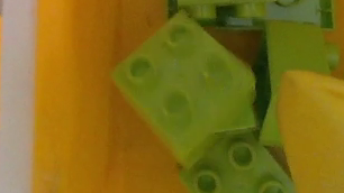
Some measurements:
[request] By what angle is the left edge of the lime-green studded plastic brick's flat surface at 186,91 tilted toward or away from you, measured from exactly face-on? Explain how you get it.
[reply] Normal (right, down, forward): (-0.03, 0.14, -0.99)
Result: 0 deg
